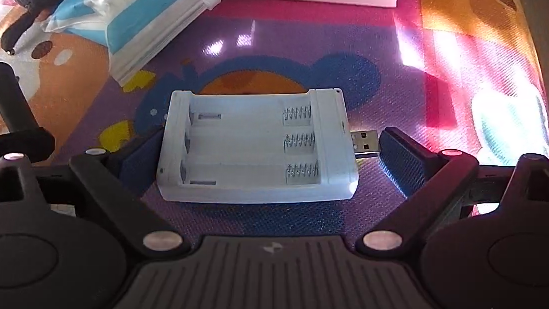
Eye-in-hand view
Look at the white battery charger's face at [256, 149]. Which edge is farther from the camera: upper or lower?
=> The upper edge.
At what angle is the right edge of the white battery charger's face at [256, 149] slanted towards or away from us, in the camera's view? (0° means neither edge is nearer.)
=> Towards us by 7°.
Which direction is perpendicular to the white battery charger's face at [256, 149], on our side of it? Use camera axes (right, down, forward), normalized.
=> (-0.07, -0.45, -0.89)
